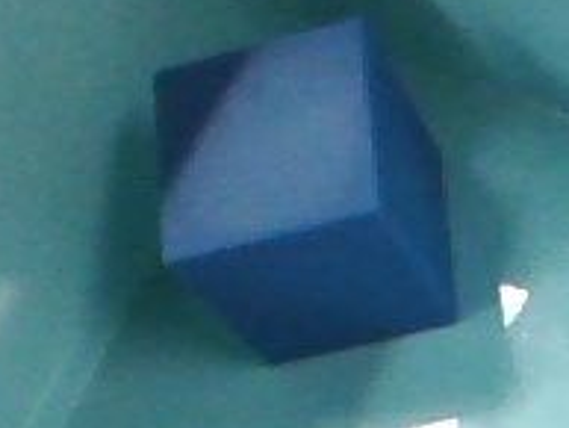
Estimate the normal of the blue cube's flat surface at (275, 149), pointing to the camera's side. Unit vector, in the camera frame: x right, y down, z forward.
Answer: (-0.44, -0.54, -0.72)
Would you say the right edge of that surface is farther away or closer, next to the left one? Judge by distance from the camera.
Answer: Closer
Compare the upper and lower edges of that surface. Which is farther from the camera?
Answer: The upper edge
